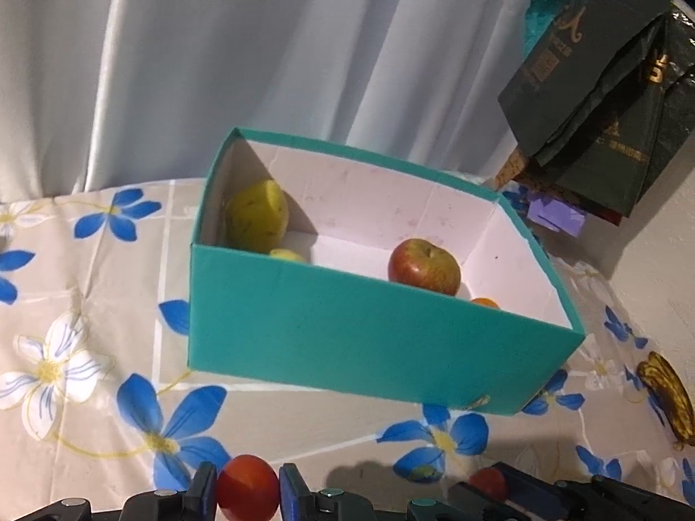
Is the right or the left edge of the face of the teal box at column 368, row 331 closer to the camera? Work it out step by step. Normal (right, down, forward): (0.09, 0.61, -0.79)
Result: left
